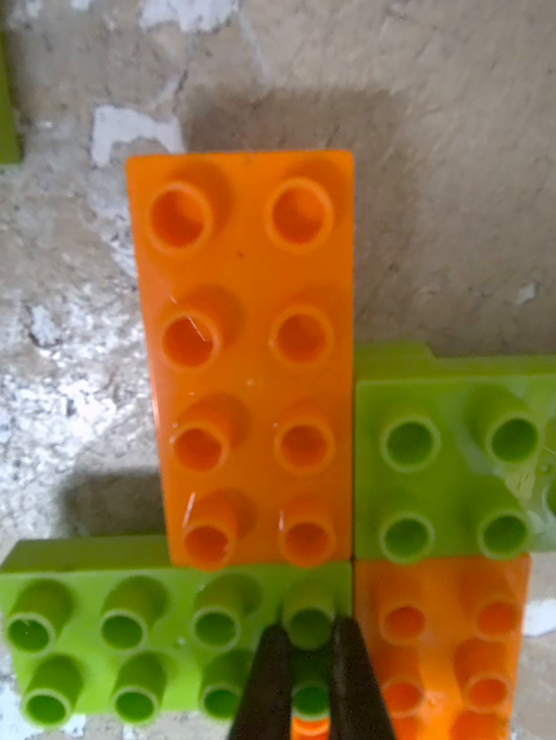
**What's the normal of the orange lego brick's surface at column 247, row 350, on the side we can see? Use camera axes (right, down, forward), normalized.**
[0.01, 0.34, -0.94]

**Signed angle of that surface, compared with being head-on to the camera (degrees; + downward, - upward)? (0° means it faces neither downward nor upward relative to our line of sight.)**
18

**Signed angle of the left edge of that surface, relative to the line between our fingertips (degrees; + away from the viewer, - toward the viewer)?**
-3

